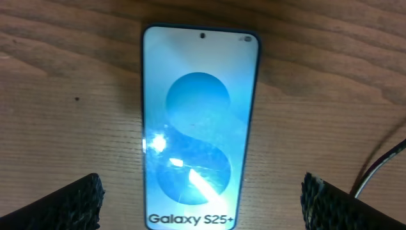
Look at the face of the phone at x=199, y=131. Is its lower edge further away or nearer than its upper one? further away
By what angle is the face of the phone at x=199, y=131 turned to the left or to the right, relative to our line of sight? to the right by 2 degrees
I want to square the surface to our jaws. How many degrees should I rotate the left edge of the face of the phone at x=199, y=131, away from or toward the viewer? turn it away from the viewer by 4 degrees
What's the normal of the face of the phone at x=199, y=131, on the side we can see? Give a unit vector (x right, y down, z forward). x=0.05, y=0.30, z=-0.95
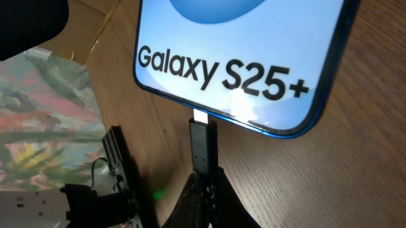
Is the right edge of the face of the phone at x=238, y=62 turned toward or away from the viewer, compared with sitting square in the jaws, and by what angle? toward the viewer by 30 degrees
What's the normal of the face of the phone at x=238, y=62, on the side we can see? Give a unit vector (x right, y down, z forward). x=-0.50, y=0.08, z=-0.86
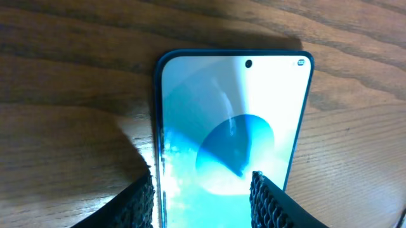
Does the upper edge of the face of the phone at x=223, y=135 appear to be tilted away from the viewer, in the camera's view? no
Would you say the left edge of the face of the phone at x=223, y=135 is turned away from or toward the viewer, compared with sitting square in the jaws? toward the viewer
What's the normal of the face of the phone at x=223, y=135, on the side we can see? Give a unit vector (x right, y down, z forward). x=0.34, y=0.36, z=-0.87
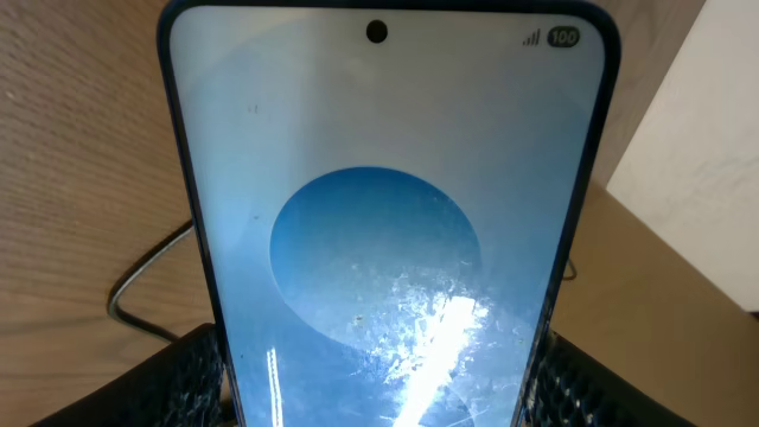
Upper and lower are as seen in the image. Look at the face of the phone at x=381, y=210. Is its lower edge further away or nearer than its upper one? further away
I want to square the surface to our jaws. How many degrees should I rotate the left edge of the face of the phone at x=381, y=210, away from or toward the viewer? turn it toward the viewer by 2 degrees
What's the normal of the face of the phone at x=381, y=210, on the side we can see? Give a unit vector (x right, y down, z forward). x=-0.05, y=0.41, z=-0.91
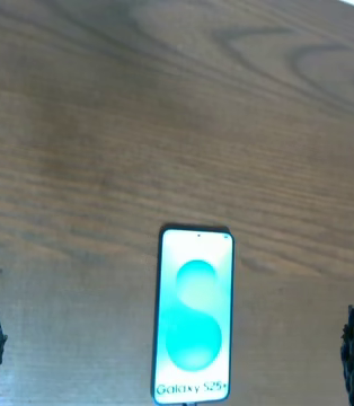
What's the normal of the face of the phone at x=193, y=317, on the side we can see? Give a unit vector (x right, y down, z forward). x=0.30, y=-0.14, z=-0.94
